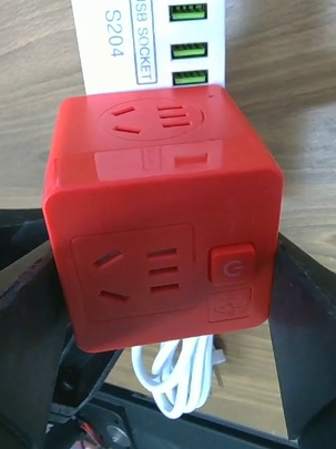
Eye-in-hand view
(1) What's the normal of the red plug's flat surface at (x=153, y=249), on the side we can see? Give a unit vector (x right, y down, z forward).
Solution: x=0.07, y=0.57, z=-0.82
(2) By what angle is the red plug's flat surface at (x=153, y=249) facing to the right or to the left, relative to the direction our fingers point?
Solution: Right by 6°
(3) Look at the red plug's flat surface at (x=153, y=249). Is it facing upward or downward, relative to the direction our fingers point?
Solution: Up
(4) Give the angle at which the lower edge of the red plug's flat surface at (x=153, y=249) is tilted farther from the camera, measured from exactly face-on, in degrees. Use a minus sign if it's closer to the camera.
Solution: 38
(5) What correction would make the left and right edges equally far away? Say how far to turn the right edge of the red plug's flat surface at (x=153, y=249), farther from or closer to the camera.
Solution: Turn it closer to the camera by 3°
